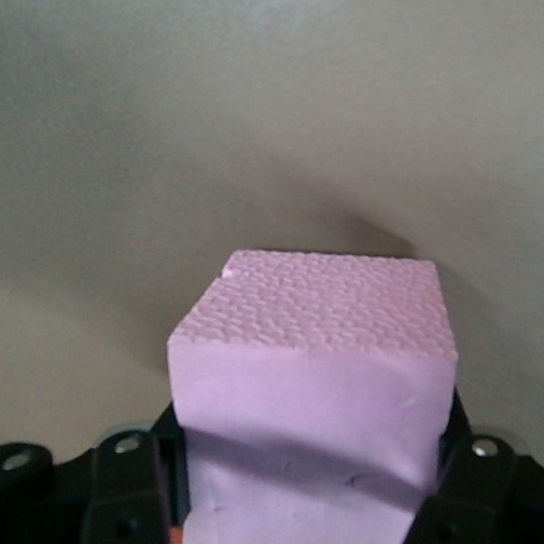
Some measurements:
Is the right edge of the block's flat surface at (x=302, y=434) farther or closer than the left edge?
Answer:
Closer.
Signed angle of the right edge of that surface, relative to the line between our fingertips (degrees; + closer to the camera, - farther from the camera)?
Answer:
2
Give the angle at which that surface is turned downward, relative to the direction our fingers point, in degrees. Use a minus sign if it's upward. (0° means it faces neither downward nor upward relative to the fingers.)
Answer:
8
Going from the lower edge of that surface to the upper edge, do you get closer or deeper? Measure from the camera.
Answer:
Closer.
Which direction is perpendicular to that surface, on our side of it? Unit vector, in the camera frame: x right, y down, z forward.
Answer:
[-0.17, 0.36, -0.92]
